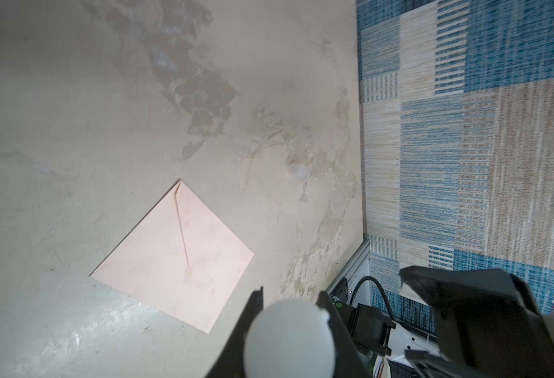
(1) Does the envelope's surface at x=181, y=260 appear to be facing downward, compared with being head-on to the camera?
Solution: Yes.
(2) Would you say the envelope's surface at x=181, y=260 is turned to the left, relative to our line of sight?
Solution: No.
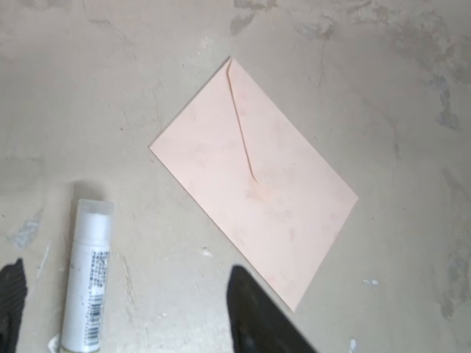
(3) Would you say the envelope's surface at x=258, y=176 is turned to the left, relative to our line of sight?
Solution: No.
